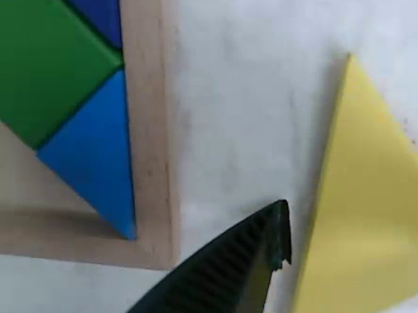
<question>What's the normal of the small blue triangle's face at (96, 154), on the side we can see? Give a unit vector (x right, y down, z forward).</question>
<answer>(-0.24, 0.37, -0.90)</answer>
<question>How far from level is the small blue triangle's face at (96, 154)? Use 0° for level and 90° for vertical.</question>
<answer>2°.</answer>
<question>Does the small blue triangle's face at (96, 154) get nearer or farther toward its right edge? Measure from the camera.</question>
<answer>Nearer.</answer>
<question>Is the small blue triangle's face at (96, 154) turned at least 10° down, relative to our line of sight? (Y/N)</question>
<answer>Y</answer>
